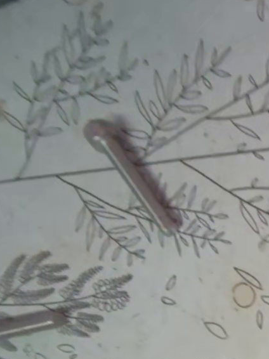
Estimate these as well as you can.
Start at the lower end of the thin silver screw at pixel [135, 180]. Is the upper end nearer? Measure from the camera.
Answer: no
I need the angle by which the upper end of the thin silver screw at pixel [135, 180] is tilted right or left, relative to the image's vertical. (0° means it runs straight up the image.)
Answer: 36° left
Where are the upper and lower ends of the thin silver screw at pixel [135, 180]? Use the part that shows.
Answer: [91, 120] and [172, 232]
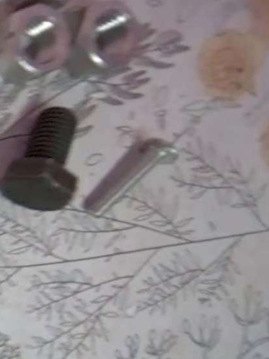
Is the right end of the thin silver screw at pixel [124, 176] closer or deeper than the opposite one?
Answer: deeper
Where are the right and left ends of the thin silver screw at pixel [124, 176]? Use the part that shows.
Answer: [164, 139] and [87, 210]
